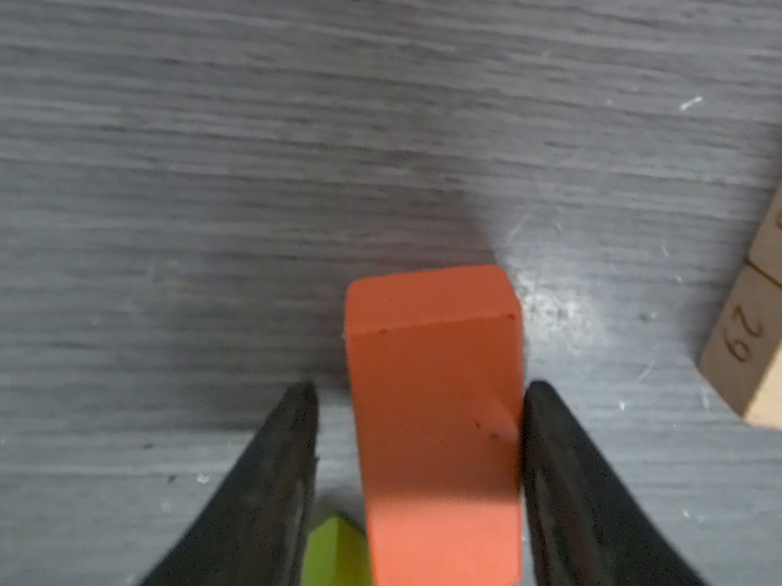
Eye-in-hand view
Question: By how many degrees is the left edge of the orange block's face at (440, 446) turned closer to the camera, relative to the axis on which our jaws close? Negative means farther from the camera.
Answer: 5

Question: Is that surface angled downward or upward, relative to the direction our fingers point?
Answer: up

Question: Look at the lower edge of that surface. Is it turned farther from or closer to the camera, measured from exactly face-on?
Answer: farther

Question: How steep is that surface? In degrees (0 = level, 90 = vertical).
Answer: 3°

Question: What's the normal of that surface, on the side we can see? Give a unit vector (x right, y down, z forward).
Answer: x=0.06, y=0.47, z=-0.88

